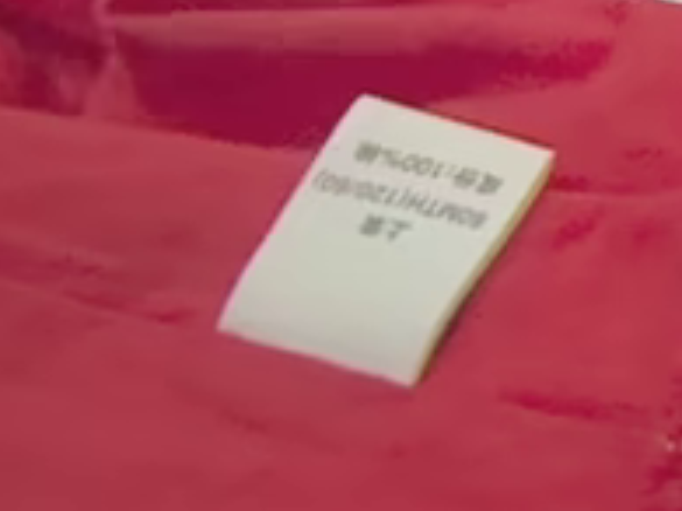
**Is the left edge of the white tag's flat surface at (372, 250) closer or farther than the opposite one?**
farther

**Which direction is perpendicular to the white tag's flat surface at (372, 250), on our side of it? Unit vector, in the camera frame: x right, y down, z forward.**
[-0.54, -0.11, -0.83]

